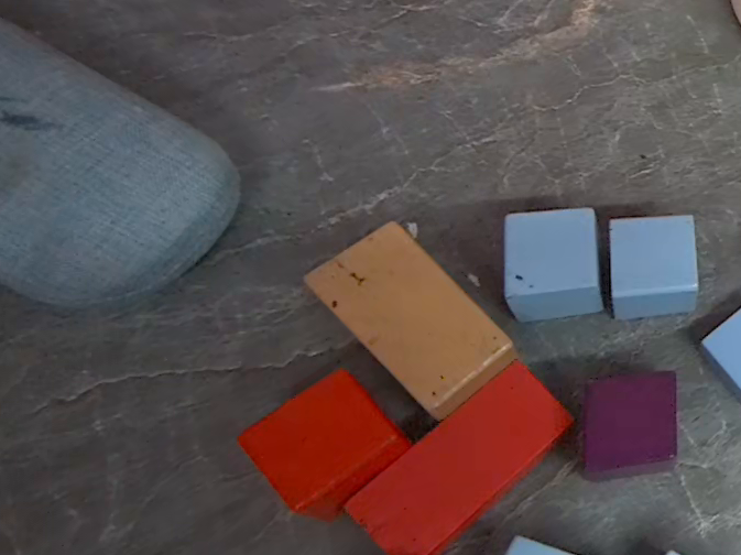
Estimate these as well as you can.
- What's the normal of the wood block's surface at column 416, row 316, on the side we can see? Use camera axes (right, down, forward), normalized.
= (-0.23, -0.36, -0.90)
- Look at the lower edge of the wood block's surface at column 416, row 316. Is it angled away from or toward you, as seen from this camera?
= Toward
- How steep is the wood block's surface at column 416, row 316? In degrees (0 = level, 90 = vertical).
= 2°
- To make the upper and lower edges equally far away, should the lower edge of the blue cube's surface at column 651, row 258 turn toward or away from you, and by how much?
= Turn it away from me by 19°
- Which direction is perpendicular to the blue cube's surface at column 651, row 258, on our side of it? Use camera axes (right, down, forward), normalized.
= (-0.25, -0.32, -0.91)
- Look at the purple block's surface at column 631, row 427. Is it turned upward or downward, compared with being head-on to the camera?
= Up
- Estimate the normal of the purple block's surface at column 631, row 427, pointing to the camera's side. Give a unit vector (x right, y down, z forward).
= (-0.23, -0.34, -0.91)
